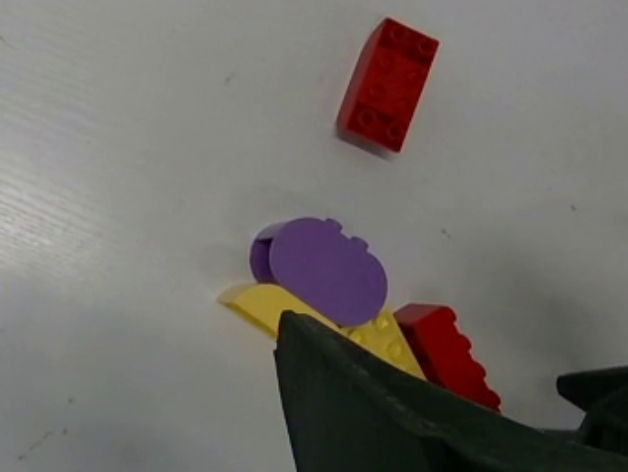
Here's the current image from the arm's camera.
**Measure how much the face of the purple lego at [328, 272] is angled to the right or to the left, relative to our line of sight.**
24° right

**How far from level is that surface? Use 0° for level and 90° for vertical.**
0°

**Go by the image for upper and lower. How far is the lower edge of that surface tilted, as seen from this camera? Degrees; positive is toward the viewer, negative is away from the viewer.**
1

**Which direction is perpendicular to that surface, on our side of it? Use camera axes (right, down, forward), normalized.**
(0.39, -0.06, -0.92)

